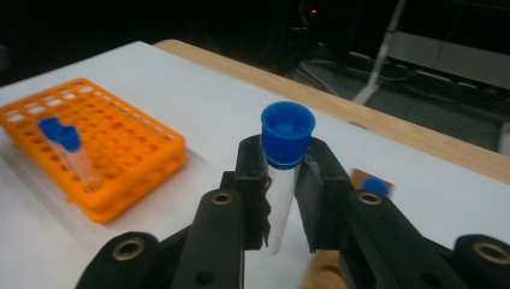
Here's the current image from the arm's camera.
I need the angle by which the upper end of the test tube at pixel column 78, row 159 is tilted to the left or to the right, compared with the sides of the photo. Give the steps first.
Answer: Ends: upper column 61, row 127; lower column 95, row 190
Result: 28 degrees to the left
